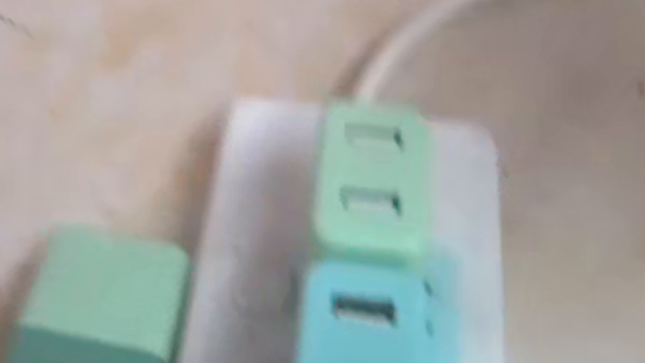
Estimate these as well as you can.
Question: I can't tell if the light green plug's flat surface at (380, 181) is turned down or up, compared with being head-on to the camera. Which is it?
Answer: up

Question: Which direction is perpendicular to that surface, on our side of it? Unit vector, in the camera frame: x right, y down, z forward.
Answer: [0.06, -0.64, -0.77]

